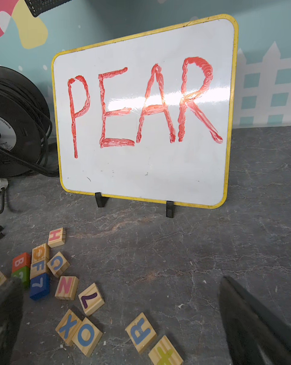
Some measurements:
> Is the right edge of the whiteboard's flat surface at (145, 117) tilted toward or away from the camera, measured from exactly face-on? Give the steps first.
Normal (right, down, forward): (-0.29, 0.21, -0.93)
Result: toward
